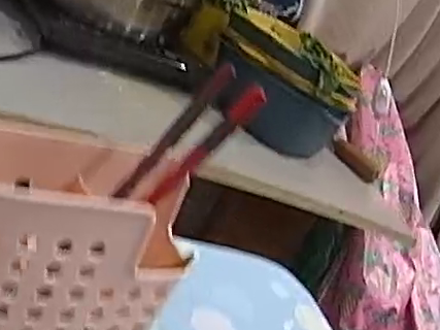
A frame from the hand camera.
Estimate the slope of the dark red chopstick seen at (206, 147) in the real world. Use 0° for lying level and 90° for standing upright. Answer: 63°.
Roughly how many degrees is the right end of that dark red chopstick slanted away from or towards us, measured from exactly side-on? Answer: 1° towards us.
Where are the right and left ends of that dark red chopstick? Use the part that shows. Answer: (263, 89) and (147, 203)
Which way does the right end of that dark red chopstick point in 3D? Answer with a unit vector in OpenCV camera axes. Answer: [0.76, -0.65, -0.02]
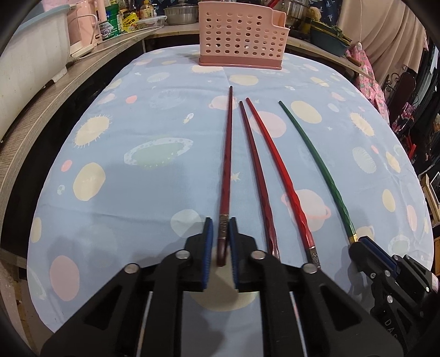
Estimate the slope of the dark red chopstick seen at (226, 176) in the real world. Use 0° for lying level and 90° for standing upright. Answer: 0°.
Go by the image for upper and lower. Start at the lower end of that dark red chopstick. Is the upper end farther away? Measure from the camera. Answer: Yes.
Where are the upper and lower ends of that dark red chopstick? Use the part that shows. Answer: (231, 86) and (220, 267)
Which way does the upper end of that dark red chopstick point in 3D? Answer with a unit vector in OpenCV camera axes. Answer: [0.07, -0.85, 0.52]
